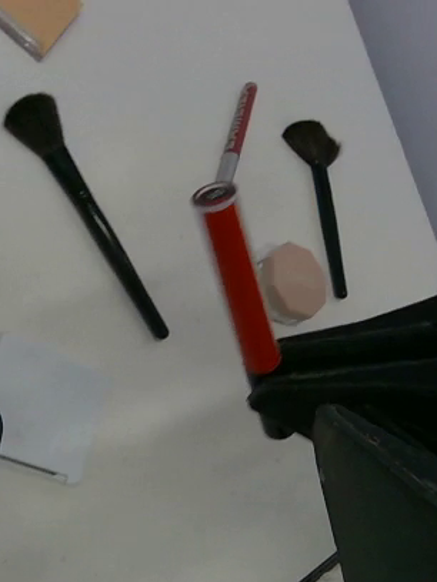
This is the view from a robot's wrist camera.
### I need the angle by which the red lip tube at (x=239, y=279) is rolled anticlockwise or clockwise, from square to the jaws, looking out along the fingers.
17 degrees anticlockwise

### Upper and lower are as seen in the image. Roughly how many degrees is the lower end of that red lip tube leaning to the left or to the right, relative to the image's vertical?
16 degrees to the right

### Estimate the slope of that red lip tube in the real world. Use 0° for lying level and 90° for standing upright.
31 degrees

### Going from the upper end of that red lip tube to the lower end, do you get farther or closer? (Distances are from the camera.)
farther

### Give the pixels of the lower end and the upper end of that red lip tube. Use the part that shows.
(x=265, y=373) and (x=211, y=183)

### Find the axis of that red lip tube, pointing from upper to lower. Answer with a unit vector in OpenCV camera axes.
(0.24, 0.75, 0.61)

